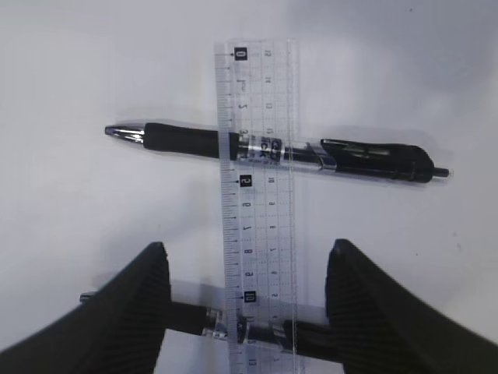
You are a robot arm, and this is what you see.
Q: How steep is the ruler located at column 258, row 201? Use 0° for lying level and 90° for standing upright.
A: 2°.
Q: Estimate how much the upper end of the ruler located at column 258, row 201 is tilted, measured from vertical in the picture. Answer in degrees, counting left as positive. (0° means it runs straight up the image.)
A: 0
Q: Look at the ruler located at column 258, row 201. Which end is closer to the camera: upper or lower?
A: Upper.
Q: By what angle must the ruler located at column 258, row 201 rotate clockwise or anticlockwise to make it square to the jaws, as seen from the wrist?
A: 0°.
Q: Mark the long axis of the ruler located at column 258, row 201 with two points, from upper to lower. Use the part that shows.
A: column 257, row 40 and column 259, row 373
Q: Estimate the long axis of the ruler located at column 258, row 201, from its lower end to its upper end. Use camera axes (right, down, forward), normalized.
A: x=-0.01, y=-0.98, z=-0.22
